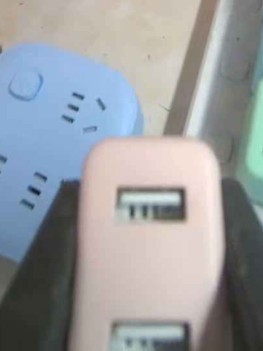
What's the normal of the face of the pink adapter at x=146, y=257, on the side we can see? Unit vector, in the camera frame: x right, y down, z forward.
[-0.09, -0.20, -0.98]
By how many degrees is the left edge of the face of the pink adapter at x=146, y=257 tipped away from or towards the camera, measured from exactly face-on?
Away by 3 degrees.
